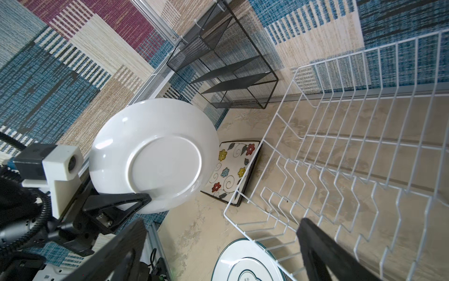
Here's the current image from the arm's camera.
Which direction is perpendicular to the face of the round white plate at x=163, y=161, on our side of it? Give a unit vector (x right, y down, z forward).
[0.41, 0.35, -0.84]
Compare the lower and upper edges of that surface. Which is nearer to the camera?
Upper.
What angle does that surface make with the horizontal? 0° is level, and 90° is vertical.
89 degrees.
